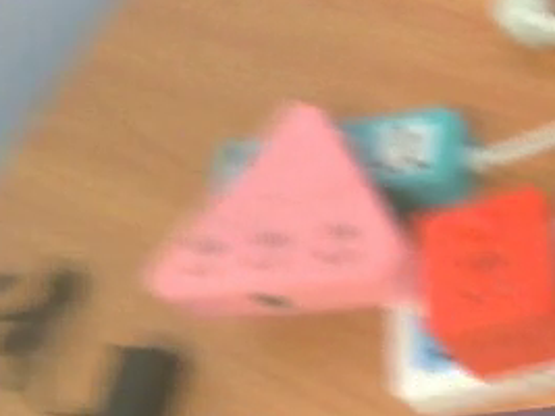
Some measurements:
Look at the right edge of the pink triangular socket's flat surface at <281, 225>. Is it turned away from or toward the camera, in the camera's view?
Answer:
Toward
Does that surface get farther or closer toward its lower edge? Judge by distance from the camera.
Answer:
Closer
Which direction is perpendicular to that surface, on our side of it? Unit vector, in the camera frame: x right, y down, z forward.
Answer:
[-0.54, -0.52, -0.66]
